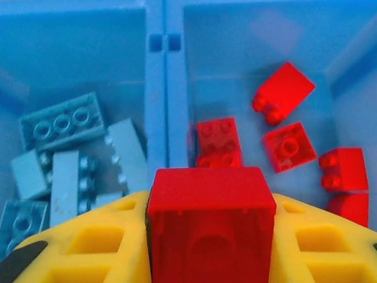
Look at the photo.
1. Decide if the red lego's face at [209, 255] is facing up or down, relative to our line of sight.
down
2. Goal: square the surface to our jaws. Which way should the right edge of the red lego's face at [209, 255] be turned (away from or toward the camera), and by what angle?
turn it 1° toward the camera
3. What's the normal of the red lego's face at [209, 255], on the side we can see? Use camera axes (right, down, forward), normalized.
(-0.05, 0.21, -0.98)
